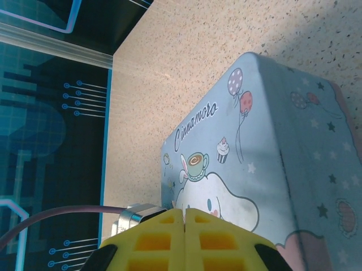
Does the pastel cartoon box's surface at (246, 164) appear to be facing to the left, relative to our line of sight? Yes
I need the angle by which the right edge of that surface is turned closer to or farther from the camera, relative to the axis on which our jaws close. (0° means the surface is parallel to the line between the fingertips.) 62° closer to the camera
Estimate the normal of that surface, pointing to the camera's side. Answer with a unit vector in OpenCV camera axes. x=-0.89, y=-0.11, z=-0.43
